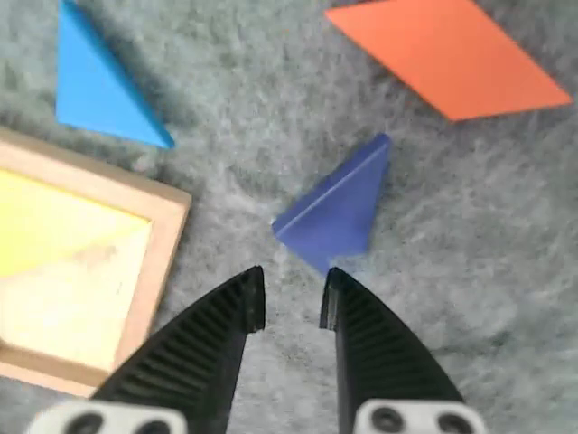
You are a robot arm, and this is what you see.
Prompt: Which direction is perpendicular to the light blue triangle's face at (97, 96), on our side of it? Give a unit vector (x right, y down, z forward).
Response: (-0.01, 0.42, -0.91)

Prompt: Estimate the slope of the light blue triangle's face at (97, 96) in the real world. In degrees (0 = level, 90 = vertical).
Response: 6 deg.

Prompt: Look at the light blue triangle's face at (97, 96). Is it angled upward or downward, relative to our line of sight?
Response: Down.

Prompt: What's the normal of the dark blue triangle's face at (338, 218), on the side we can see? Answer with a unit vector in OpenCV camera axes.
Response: (0.07, 0.60, -0.80)

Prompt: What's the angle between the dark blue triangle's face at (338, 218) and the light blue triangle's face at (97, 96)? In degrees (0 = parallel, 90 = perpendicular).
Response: 13 deg.

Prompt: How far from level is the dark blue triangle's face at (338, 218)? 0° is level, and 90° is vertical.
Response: 9 deg.

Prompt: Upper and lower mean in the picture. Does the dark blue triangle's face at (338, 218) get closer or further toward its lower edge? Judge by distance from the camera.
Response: Further.

